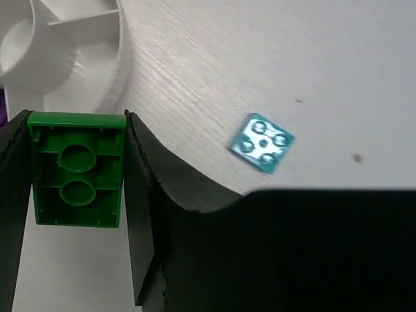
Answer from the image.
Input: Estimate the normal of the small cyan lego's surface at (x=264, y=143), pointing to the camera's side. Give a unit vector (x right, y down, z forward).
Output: (0.07, 0.09, -0.99)
